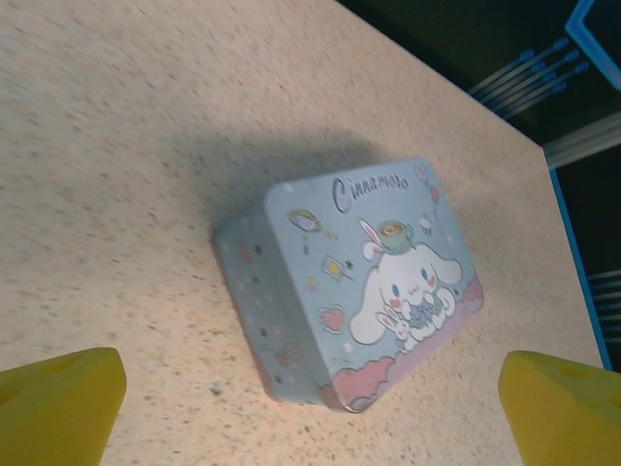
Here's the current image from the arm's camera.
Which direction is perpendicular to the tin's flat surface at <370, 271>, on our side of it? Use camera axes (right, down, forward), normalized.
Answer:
(0.60, -0.29, -0.75)
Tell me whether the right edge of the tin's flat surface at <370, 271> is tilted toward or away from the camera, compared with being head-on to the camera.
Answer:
away
